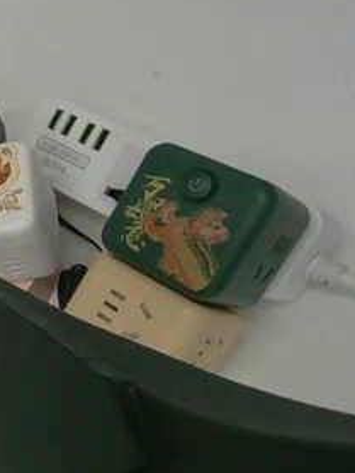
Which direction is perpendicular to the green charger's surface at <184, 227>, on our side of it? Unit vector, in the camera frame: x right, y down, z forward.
[-0.33, -0.15, -0.93]
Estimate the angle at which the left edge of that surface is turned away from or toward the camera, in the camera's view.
19° away from the camera.
